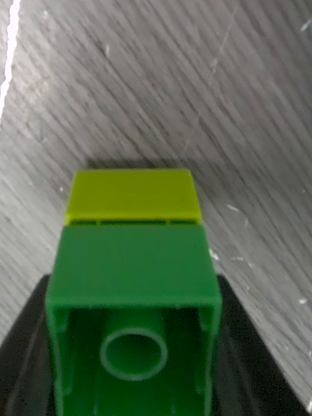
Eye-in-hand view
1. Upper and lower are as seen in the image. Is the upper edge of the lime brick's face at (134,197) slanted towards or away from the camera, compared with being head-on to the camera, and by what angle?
49° away
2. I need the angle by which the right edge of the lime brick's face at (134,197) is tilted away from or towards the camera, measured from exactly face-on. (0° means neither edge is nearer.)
3° towards
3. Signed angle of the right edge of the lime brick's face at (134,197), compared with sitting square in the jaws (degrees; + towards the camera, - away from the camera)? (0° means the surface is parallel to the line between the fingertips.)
2
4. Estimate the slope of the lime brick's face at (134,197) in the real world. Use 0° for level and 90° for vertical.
84°
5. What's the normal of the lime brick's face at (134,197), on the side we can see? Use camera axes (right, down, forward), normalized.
(-0.01, -0.74, -0.68)
